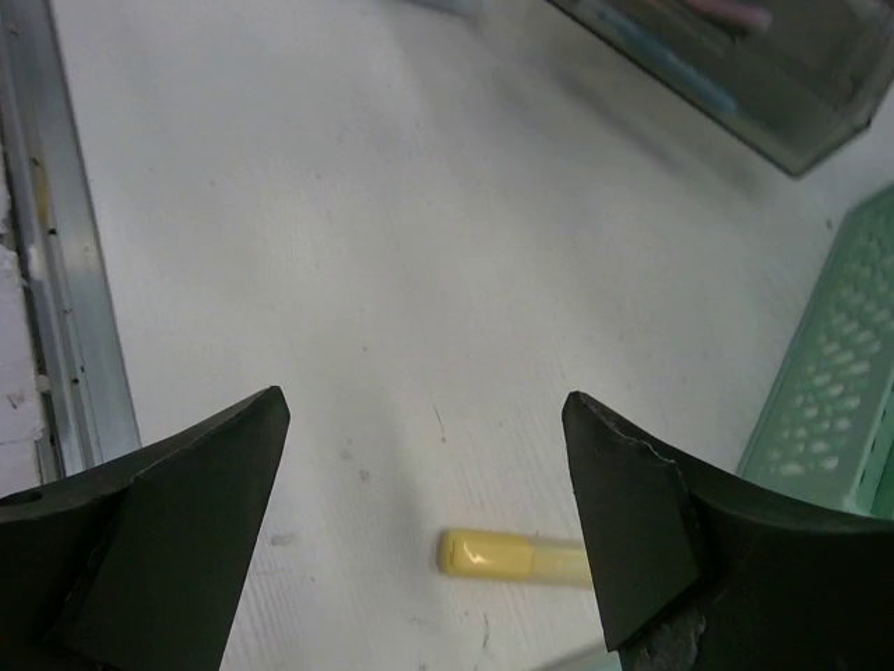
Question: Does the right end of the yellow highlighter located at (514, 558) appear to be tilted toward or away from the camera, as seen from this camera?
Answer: away from the camera

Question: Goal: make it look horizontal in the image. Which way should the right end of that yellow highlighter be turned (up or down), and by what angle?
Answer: turn it 6 deg up

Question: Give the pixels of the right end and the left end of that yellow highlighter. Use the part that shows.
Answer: (591, 567) and (439, 550)

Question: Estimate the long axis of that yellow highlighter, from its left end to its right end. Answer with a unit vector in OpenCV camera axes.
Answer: (0.97, 0.18, 0.16)

